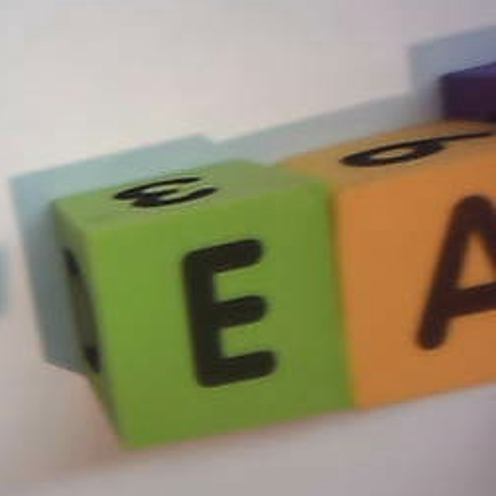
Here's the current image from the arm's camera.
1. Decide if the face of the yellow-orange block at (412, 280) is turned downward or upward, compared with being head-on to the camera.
down
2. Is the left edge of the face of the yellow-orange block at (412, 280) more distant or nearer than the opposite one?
nearer
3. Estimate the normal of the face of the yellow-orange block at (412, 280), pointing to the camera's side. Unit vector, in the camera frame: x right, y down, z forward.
x=0.36, y=0.22, z=-0.91
